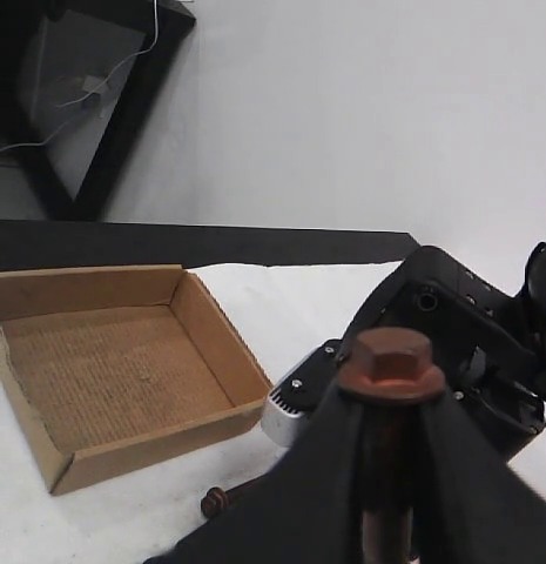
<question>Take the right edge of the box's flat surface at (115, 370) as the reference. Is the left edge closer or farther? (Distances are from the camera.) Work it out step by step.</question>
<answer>Normal (right, down, forward): x=0.44, y=-0.73, z=-0.53
Result: closer</answer>
